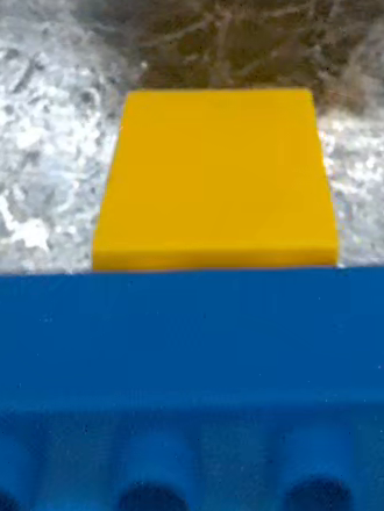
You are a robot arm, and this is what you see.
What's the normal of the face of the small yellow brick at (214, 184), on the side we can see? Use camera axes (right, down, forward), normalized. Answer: [-0.04, -0.74, -0.68]
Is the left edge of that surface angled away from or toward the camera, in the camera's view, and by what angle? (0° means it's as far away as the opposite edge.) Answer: 2 degrees away from the camera.
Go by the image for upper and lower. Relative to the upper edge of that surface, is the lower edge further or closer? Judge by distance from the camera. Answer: Closer.
